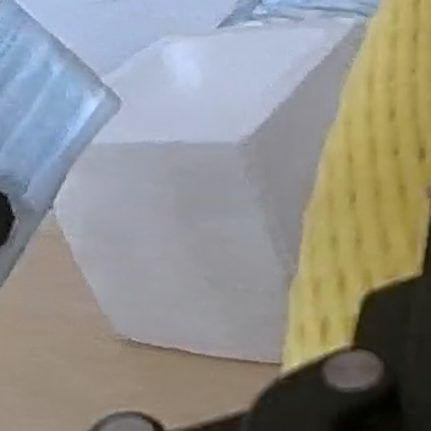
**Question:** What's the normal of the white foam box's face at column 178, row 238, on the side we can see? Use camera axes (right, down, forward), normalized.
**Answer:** (-0.50, 0.55, -0.67)

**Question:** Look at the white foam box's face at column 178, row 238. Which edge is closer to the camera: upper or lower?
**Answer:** upper

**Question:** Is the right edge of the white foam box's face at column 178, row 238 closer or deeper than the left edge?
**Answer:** closer

